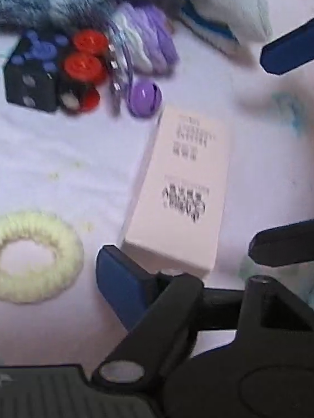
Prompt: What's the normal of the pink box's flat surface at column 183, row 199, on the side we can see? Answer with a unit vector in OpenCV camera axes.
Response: x=0.29, y=-0.47, z=-0.84

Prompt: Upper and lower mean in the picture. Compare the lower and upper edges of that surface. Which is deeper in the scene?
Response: upper

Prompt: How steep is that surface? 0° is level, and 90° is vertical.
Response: 1°

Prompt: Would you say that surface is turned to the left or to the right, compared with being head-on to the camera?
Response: right

